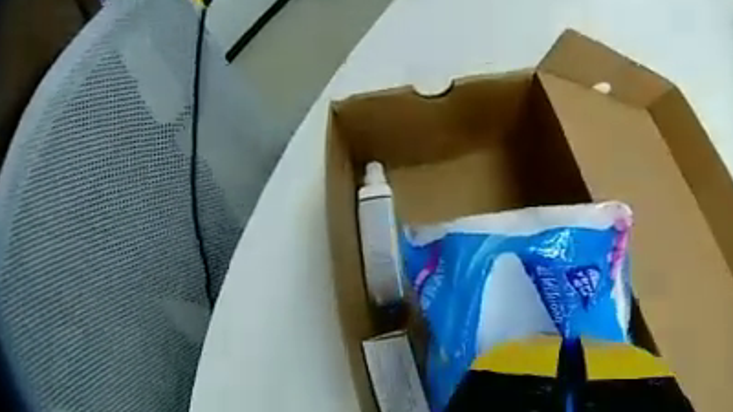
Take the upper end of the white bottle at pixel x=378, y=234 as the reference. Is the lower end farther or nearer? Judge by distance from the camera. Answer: nearer
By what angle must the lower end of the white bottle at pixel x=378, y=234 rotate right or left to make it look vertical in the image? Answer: turn it left by 6°
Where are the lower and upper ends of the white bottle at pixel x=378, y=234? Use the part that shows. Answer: x=388, y=306 and x=373, y=161
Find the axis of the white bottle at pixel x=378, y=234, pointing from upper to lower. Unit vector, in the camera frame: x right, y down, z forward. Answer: (0.05, 0.89, -0.45)
